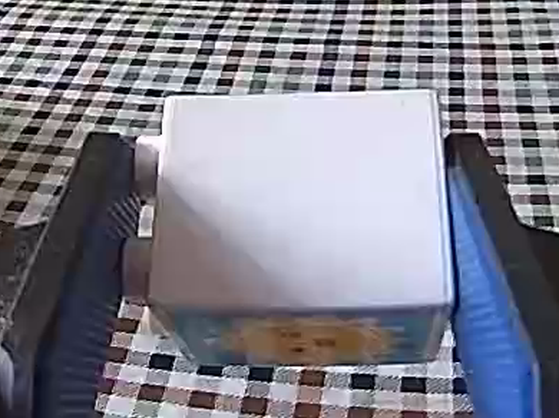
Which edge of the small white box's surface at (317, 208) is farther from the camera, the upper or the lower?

Upper

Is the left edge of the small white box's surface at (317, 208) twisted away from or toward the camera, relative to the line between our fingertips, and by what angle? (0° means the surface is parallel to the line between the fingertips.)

5 degrees away

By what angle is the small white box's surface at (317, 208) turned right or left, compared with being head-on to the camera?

3 degrees left

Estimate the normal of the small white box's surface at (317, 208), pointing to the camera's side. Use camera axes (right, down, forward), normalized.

x=-0.08, y=-0.35, z=-0.93

